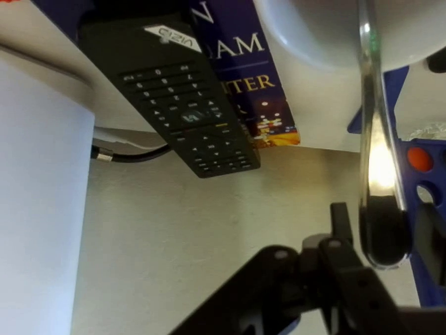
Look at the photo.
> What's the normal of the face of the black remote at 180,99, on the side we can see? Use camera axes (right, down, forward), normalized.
[0.04, 0.88, -0.47]
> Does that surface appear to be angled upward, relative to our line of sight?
Nope
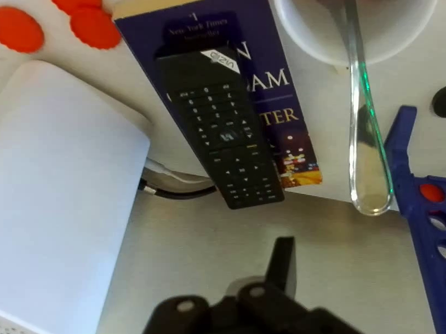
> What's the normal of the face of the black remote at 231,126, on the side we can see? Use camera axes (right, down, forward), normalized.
[-0.08, 0.70, -0.71]
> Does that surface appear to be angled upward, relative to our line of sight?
Nope
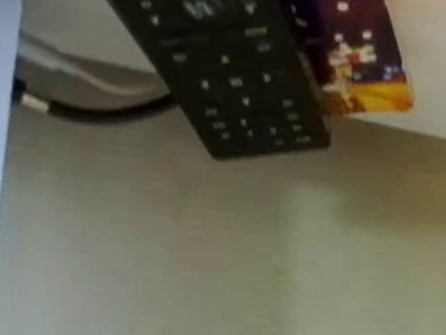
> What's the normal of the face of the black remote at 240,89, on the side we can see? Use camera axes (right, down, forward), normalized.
[-0.04, 0.83, -0.55]
